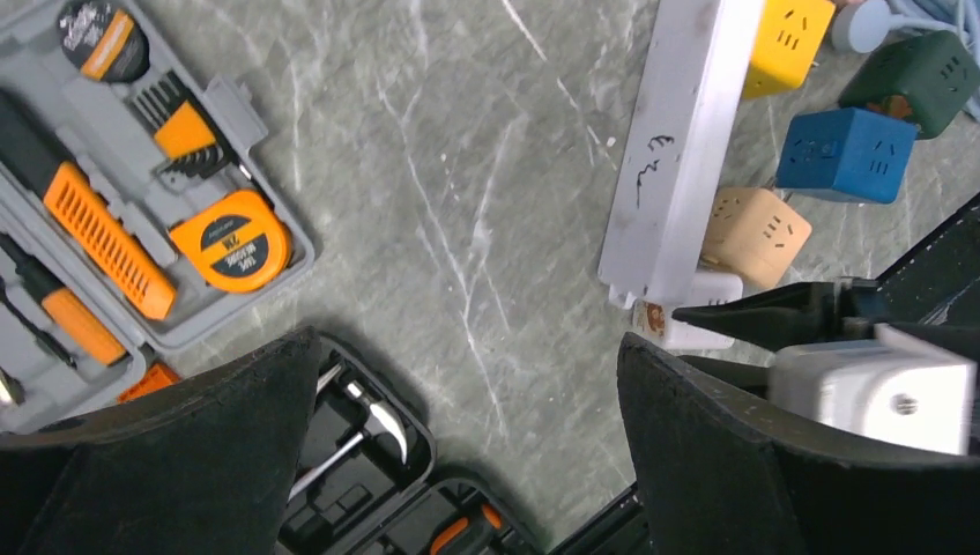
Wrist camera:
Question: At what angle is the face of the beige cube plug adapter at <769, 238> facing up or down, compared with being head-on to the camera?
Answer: Down by 8°.

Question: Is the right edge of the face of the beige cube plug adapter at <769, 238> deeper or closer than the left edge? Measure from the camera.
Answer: Deeper.

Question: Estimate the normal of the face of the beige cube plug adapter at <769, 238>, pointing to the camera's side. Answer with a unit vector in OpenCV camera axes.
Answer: x=0.18, y=0.18, z=-0.97

